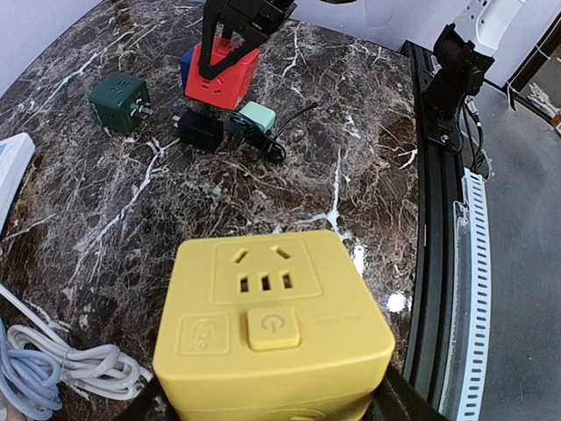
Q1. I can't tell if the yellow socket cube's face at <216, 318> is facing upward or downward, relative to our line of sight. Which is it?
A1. Up.

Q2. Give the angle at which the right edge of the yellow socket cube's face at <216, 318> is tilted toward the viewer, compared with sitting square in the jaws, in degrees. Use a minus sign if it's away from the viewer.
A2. 0

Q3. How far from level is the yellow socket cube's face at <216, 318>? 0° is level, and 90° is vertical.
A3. 37°.

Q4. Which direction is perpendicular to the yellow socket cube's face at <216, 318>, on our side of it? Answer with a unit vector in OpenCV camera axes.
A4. [-0.01, -0.88, -0.47]

